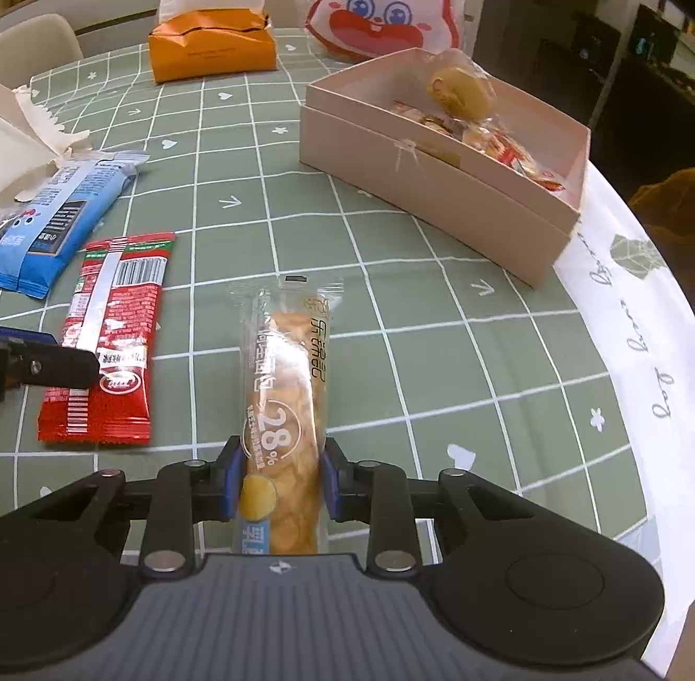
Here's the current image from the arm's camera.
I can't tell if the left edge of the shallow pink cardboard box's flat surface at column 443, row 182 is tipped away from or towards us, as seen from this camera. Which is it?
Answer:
away
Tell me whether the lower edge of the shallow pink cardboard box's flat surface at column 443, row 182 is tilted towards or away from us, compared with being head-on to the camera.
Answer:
away
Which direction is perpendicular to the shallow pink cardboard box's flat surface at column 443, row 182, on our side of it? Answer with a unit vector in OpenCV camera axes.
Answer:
[-0.57, 0.62, -0.54]
